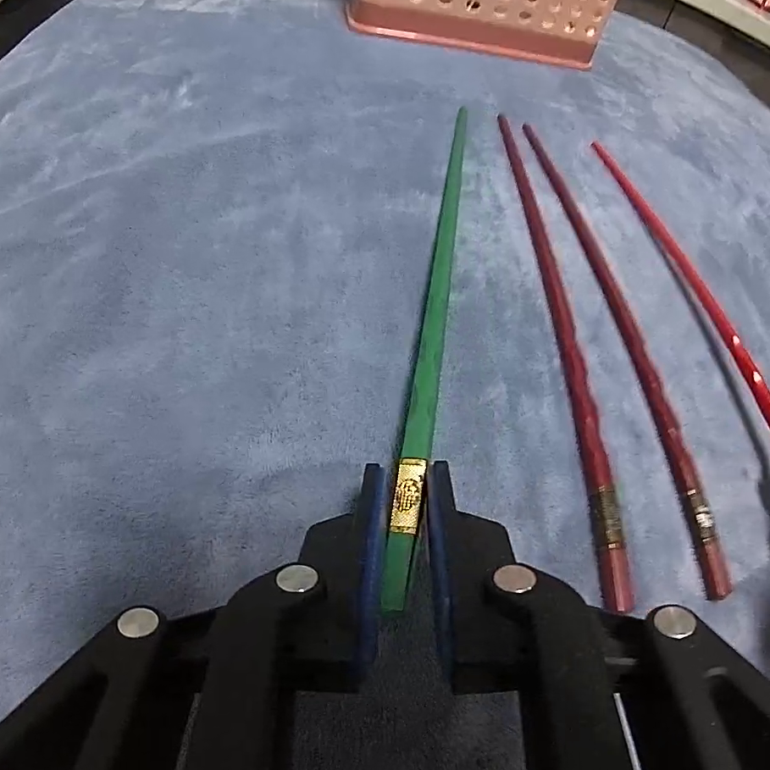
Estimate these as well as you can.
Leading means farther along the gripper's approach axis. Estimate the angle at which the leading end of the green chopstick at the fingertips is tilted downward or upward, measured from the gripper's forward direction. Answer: 37 degrees upward
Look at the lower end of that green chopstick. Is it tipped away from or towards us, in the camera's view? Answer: Towards us
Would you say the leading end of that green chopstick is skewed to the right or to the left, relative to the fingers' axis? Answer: To the right
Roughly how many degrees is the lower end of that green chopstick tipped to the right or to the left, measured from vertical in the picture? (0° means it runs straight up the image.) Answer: 8 degrees to the left
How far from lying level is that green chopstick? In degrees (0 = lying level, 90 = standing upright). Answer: 2 degrees
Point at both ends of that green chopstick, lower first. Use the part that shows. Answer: (390,612) and (463,107)
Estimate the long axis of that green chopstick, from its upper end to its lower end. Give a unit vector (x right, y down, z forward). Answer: [-0.16, 0.83, -0.54]
